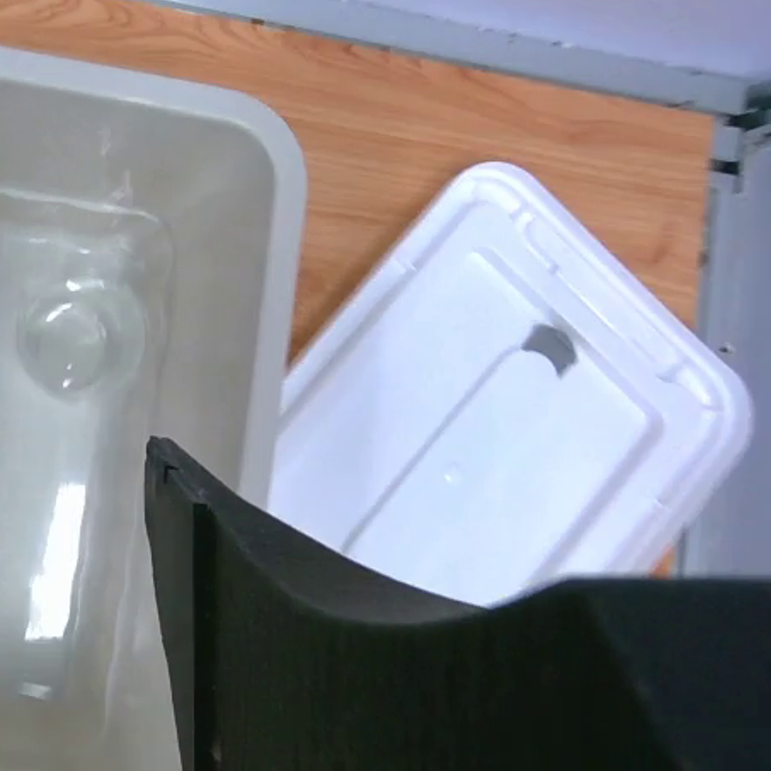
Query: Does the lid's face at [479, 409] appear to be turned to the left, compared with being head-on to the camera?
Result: no
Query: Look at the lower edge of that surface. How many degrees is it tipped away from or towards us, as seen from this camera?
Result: 2° away
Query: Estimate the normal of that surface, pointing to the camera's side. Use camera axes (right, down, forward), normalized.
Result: (0.49, 0.00, -0.87)
